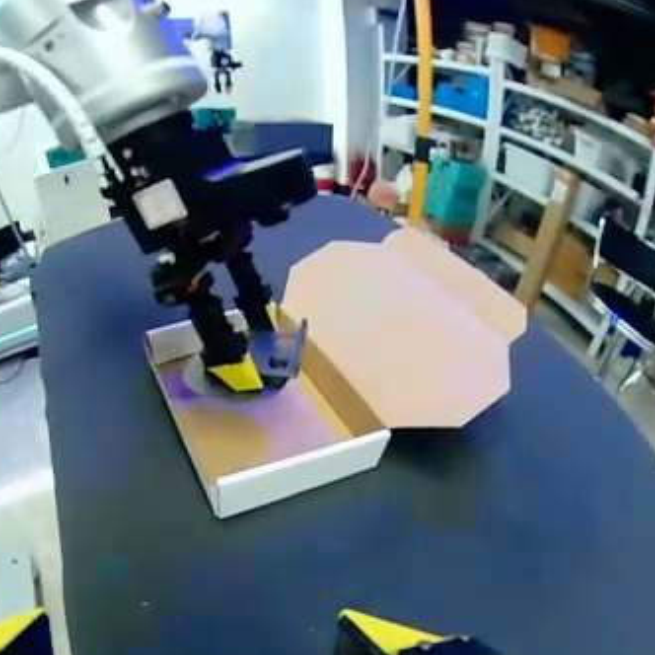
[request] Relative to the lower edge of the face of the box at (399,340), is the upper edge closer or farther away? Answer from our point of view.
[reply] Farther away
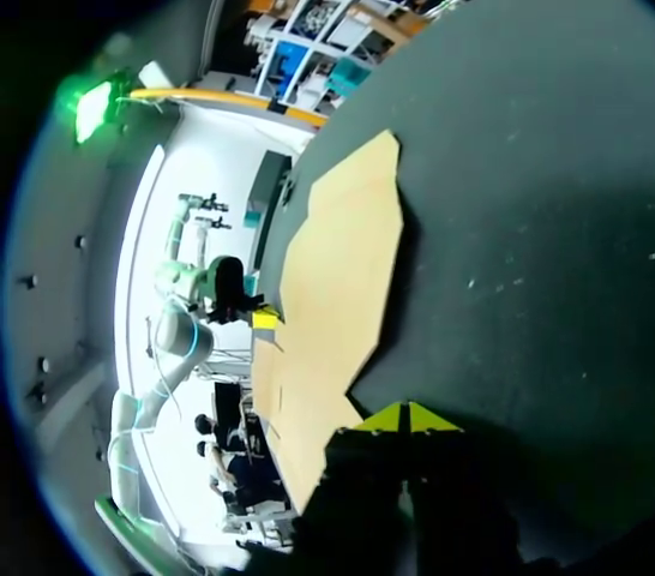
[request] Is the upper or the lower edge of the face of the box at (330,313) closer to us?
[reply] The lower edge
